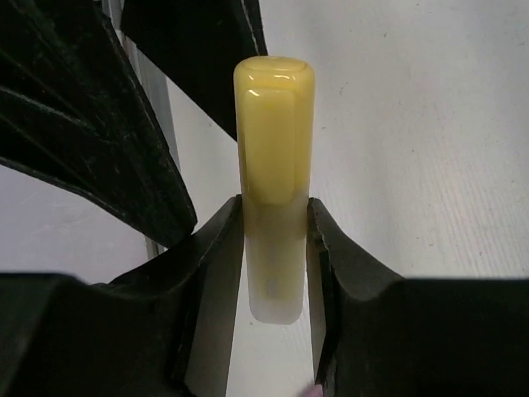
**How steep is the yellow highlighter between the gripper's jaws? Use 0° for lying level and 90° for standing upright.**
39 deg

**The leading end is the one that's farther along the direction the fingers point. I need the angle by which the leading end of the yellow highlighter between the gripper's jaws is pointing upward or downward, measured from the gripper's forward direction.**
up by 73 deg

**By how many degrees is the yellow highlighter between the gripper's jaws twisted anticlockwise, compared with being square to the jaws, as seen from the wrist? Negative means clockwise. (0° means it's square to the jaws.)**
0

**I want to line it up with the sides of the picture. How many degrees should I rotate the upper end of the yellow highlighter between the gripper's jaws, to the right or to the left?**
turn it right by 1 deg

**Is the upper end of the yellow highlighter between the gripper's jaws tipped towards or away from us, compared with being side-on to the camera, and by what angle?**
towards by 43 deg

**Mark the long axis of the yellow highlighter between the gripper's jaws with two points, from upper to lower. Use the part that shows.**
x=272, y=56 and x=277, y=324

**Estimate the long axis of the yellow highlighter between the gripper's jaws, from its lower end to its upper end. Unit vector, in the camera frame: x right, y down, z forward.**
x=-0.03, y=-0.78, z=-0.63

